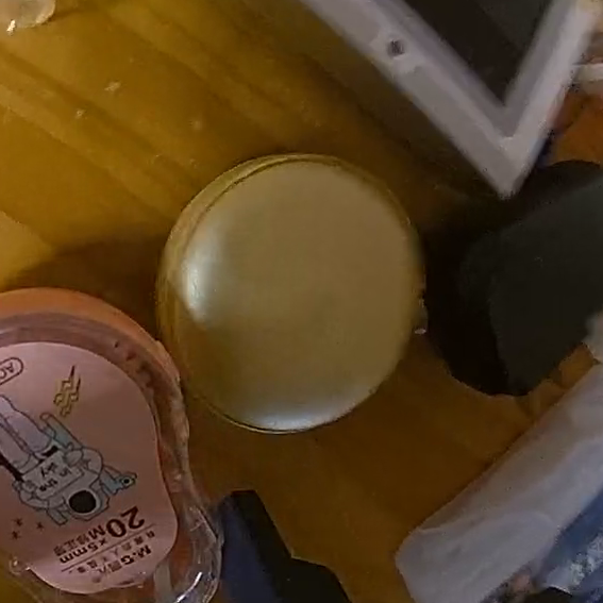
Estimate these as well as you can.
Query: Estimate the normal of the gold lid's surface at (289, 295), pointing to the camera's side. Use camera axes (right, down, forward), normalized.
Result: [0.44, 0.22, -0.87]
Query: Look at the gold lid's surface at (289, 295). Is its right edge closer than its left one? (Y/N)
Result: N
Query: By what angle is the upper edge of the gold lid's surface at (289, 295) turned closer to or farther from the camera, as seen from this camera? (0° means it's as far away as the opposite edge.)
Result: Closer to the camera by 13°
